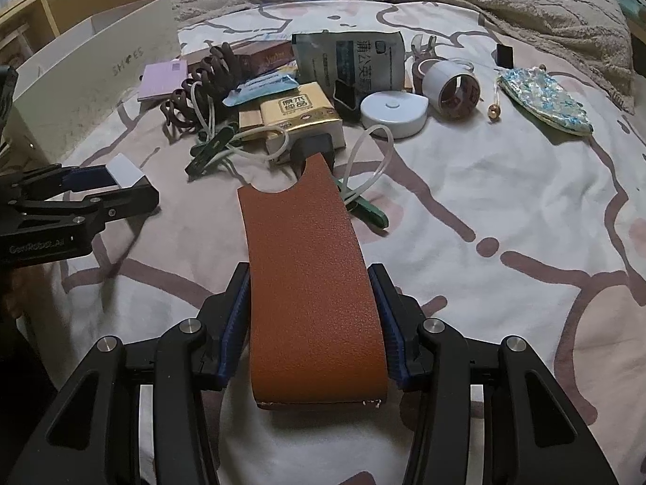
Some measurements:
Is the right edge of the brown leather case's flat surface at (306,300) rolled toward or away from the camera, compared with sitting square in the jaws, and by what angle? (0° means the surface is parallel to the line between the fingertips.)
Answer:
7 deg toward
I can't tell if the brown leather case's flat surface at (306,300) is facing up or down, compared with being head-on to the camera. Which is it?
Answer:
Up
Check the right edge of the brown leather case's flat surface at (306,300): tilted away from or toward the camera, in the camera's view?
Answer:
Toward
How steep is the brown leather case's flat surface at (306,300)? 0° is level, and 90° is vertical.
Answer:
1 deg
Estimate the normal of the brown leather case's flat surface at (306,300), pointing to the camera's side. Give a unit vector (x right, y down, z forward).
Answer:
(-0.08, -0.54, -0.84)
